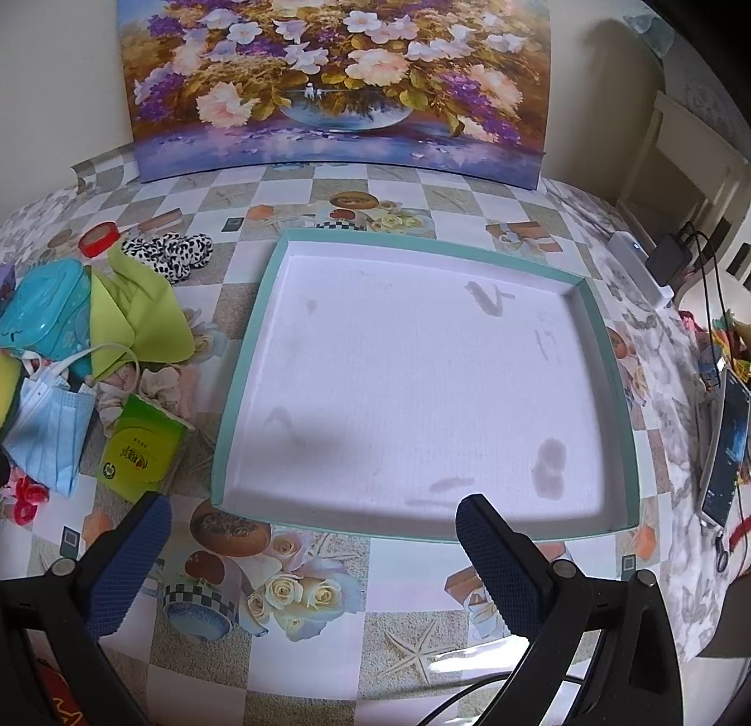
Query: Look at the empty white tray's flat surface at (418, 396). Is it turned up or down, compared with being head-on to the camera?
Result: up
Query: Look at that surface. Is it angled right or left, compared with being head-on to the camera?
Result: right
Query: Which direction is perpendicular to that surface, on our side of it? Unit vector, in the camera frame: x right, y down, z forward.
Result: [0.10, -0.51, -0.85]
